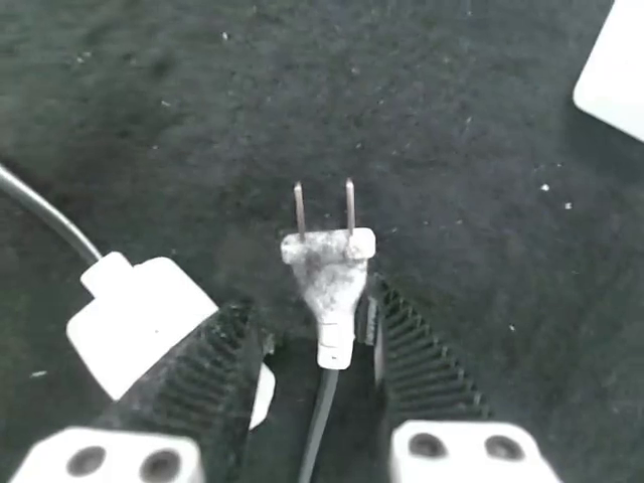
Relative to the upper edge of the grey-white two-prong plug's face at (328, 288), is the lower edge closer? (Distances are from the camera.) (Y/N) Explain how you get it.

Normal (right, down, forward): (-0.08, 0.08, -0.99)
Result: N

